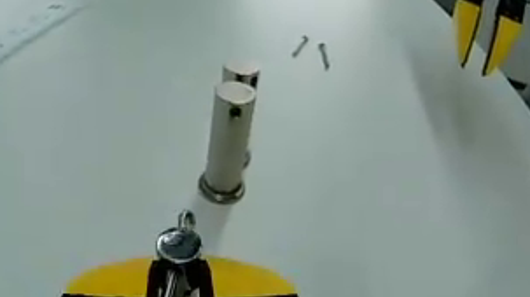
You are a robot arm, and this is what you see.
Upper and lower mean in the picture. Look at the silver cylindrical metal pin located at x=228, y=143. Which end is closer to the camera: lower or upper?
the upper end
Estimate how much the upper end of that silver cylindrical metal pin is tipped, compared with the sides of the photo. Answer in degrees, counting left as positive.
-8
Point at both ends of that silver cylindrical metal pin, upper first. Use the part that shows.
x=236, y=83 and x=219, y=202
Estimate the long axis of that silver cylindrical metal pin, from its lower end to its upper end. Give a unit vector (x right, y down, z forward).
x=0.17, y=-0.76, z=-0.63
